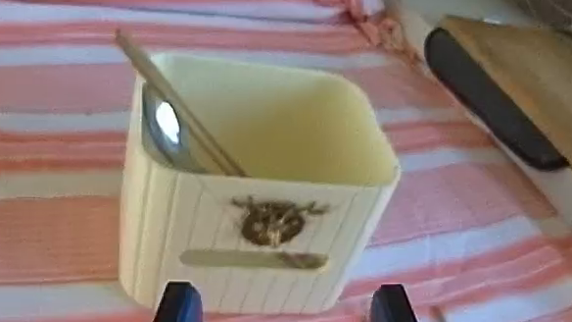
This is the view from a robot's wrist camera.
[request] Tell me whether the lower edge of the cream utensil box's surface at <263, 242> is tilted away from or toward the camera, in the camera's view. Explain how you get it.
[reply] Normal (right, down, forward): x=0.16, y=0.65, z=-0.74
Result: away
